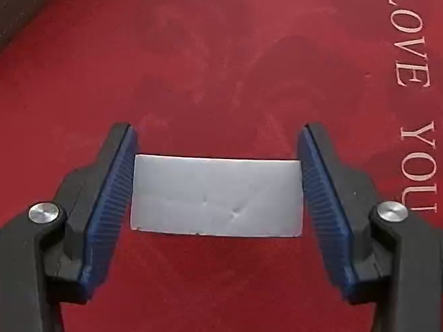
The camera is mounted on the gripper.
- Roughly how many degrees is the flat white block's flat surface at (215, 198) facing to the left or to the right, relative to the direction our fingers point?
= 0°
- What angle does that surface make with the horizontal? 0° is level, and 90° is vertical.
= 7°
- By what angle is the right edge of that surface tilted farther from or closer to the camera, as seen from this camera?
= 0°
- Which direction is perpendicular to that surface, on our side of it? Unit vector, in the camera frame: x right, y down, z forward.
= x=0.02, y=-0.05, z=-1.00
